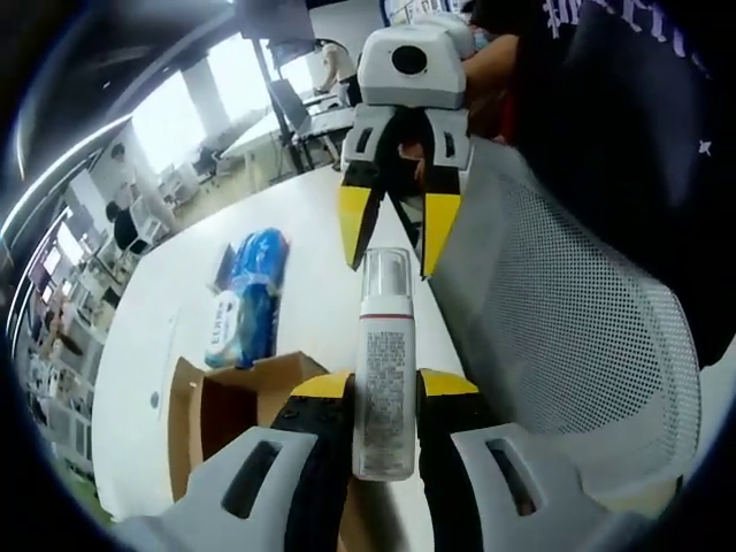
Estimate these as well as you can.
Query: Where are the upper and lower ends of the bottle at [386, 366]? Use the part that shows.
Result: [392, 248] and [377, 480]
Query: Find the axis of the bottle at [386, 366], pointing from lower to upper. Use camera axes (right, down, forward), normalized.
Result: [0.09, -0.84, 0.53]
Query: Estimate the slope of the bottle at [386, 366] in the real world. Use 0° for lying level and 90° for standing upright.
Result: 6 degrees.
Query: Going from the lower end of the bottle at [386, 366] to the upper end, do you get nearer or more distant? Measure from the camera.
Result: More distant.
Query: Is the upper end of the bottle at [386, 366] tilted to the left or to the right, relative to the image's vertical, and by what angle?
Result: Right by 4 degrees.
